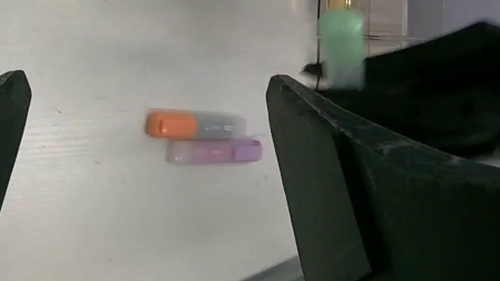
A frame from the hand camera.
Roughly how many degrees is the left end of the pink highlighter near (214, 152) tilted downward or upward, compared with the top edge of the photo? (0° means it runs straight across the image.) 2 deg down.
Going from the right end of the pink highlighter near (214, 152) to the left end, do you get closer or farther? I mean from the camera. Closer.
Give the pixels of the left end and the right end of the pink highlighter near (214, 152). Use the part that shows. (167, 153) and (261, 150)
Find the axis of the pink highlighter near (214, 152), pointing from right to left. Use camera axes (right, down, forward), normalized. x=-0.75, y=0.03, z=-0.66
